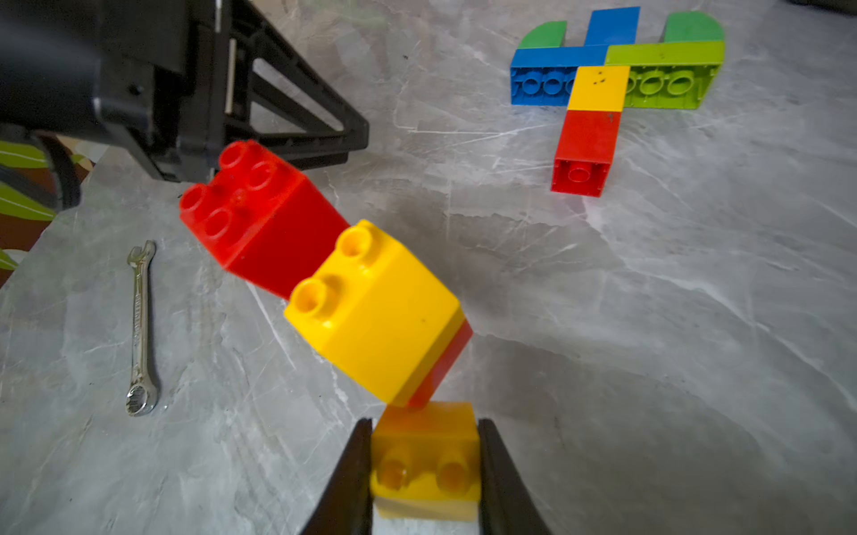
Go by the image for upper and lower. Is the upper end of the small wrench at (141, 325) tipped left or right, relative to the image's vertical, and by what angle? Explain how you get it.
Ends: upper (141, 240); lower (140, 415)
Result: 0°

